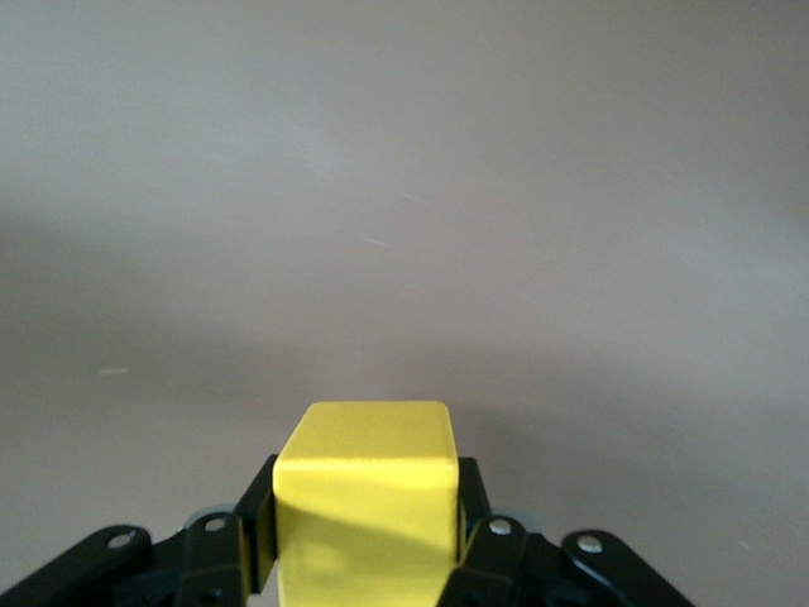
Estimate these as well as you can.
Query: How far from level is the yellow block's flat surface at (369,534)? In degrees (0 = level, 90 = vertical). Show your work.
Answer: Normal (right, down, forward): (0.00, 0.09, -1.00)
Up: (-0.08, 0.10, -0.99)
Result: 4 deg.
